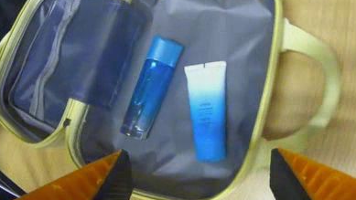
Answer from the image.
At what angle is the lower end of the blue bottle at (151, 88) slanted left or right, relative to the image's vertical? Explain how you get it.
Ends: lower (133, 137); upper (168, 39)
Result: 20 deg left.
